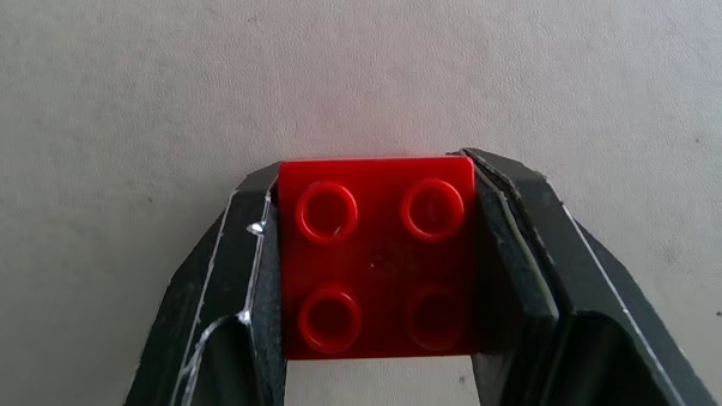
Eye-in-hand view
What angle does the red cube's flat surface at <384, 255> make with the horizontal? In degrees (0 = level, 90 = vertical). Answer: 7 deg
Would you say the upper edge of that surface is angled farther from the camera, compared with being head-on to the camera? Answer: no
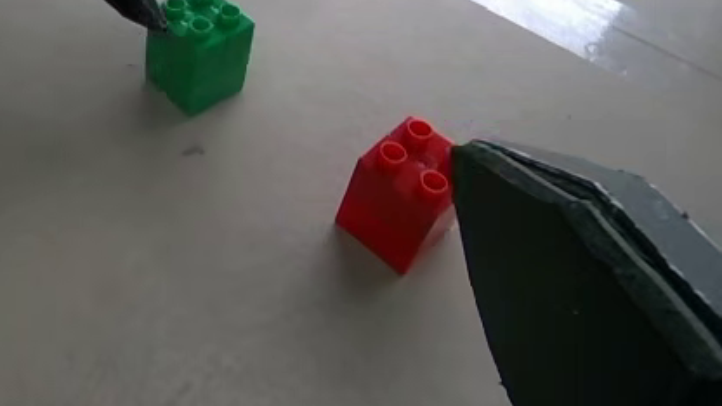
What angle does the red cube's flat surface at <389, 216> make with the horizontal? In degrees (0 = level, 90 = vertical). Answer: 83 deg
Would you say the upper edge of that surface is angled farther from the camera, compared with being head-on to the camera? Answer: no
